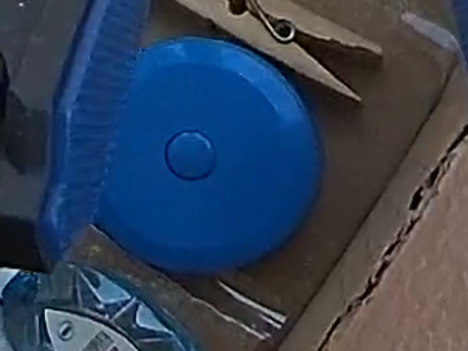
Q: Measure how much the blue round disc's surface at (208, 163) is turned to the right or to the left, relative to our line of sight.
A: Left by 12°
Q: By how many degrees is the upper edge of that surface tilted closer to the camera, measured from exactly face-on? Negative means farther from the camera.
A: 2
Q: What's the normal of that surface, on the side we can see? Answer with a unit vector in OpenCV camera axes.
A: x=-0.19, y=0.04, z=-0.98
